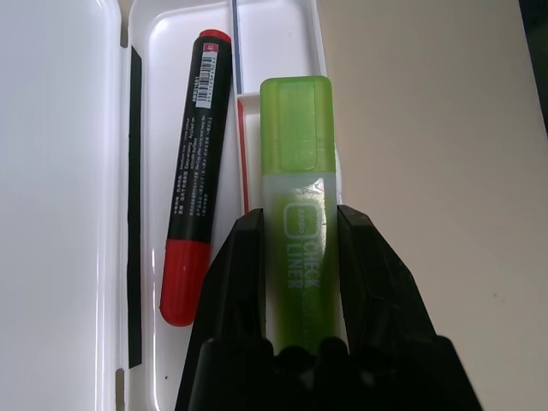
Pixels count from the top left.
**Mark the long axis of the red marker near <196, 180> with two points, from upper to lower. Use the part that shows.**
<216, 30> and <178, 325>

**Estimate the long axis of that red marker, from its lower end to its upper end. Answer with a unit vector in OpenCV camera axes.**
[0.08, -0.98, 0.19]

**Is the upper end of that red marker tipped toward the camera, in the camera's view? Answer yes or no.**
No

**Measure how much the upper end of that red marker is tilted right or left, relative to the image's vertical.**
Right by 7°

